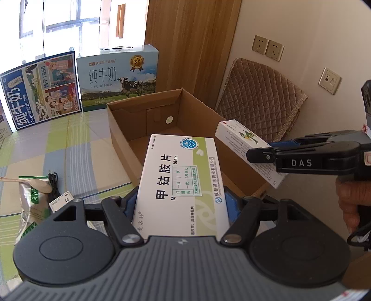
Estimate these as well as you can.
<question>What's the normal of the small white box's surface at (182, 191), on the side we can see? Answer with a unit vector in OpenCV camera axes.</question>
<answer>[0.09, -0.74, -0.66]</answer>
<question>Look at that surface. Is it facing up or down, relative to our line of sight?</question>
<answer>Up</answer>
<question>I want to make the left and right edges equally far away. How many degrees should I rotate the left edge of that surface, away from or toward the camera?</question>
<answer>Turn it away from the camera by 6°</answer>
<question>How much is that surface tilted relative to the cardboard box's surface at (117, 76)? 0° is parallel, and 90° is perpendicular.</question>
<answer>88°</answer>
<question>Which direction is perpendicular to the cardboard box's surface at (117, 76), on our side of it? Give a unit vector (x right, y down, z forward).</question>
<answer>[0.40, 0.66, -0.63]</answer>
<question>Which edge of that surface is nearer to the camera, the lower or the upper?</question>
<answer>The upper edge</answer>
